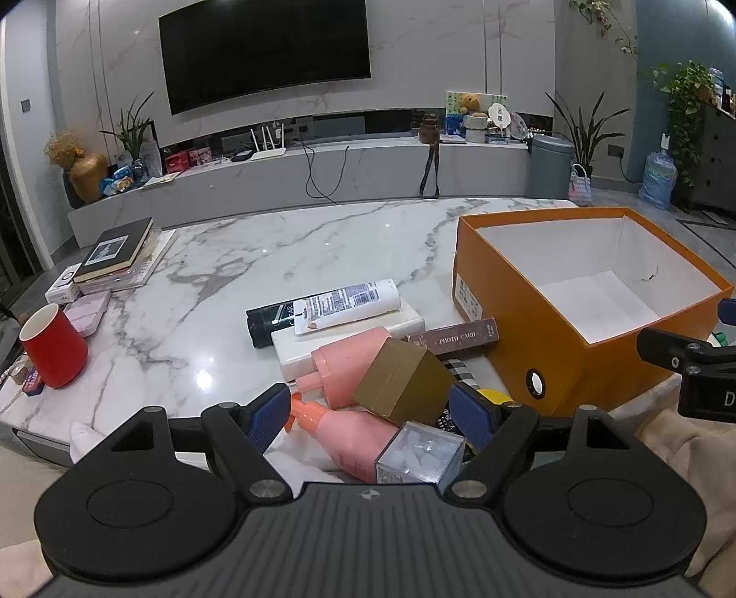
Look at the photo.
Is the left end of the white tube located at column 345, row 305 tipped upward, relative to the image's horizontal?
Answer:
no
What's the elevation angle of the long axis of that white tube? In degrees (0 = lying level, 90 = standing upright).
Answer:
8 deg
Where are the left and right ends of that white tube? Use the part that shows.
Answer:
column 291, row 318 and column 399, row 293
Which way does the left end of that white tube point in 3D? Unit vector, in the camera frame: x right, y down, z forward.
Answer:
x=-0.97, y=0.23, z=0.05
